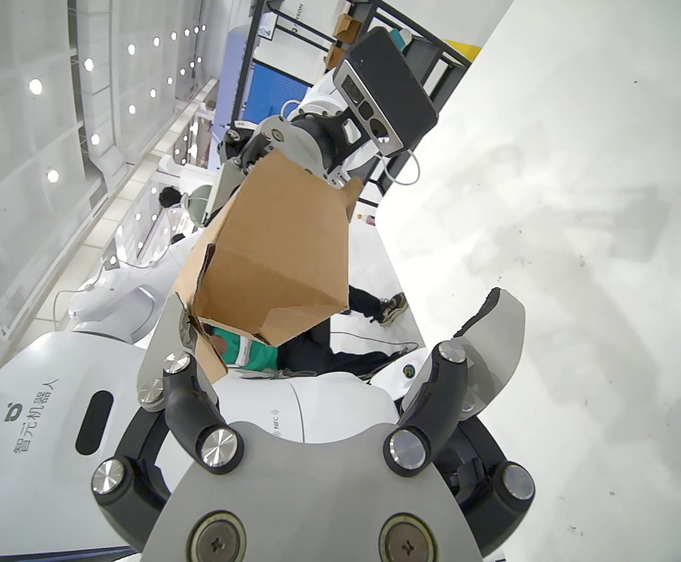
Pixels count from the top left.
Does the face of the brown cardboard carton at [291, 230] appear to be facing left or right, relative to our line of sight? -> Right
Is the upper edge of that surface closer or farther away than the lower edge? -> Farther away
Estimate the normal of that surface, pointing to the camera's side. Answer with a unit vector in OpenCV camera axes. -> x=0.57, y=-0.48, z=-0.67
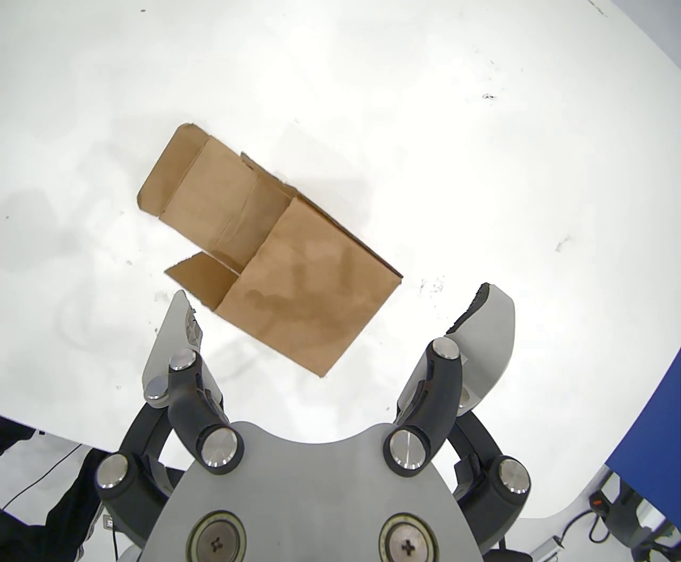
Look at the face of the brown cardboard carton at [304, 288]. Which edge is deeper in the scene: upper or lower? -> The lower edge
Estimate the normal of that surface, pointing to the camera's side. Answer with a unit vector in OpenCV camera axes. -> x=0.17, y=0.26, z=-0.95
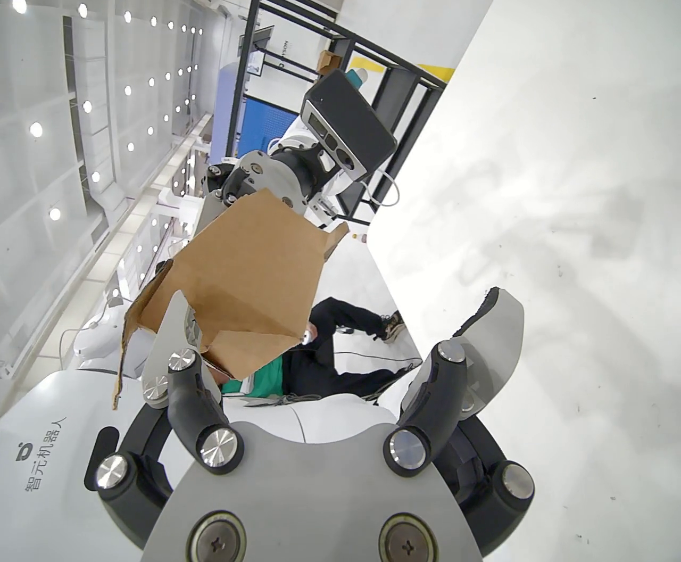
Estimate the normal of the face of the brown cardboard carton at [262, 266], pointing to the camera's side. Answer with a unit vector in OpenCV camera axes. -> x=0.51, y=-0.36, z=-0.78
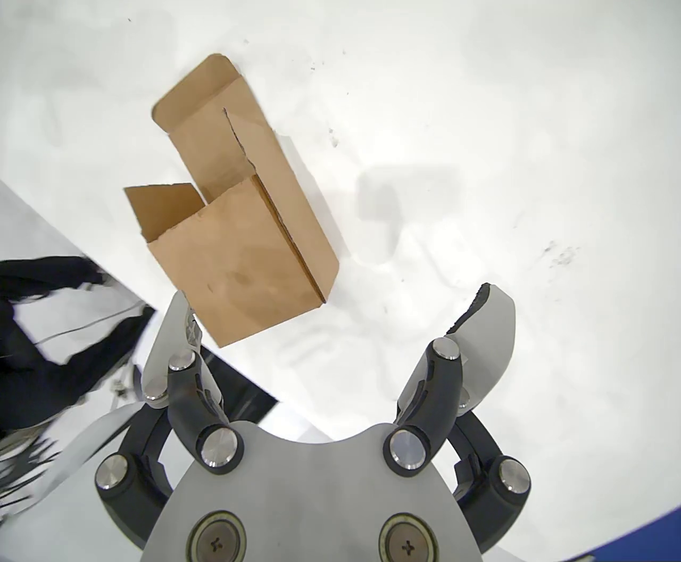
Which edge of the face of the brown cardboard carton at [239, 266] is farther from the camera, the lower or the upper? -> The lower edge
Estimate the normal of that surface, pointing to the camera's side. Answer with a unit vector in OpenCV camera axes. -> x=-0.10, y=0.35, z=-0.93
